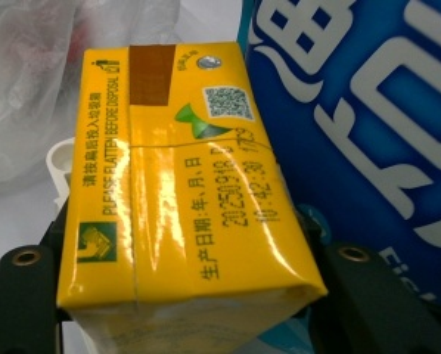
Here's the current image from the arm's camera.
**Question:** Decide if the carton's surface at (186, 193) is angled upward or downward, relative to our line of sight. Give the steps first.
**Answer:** Normal (right, down, forward): (0.14, -0.54, -0.83)
Result: Upward

